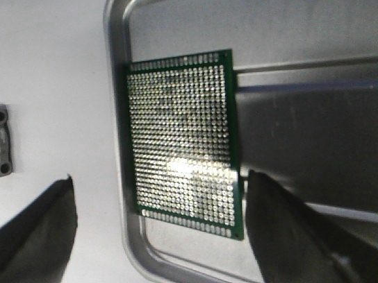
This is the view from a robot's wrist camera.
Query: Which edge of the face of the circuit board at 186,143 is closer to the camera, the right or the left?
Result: The right edge
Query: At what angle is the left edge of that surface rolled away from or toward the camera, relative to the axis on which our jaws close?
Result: 39 degrees away from the camera
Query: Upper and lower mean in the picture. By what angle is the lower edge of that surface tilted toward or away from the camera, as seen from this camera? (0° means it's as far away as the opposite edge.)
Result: 13 degrees away from the camera
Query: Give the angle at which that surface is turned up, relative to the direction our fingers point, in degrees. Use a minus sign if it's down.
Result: 14
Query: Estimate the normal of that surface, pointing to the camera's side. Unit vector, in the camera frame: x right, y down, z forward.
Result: (-0.56, 0.18, -0.81)
